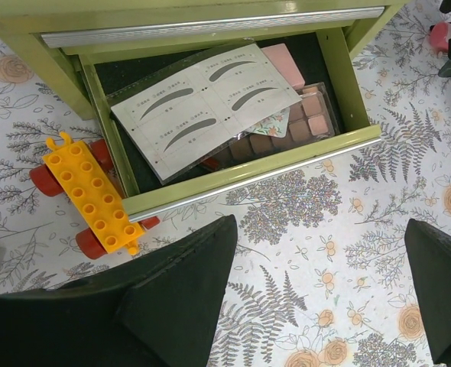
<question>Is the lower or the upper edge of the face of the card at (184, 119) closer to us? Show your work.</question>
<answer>Normal (right, down, forward): [-0.11, -0.25, -0.96]
Result: Lower</answer>
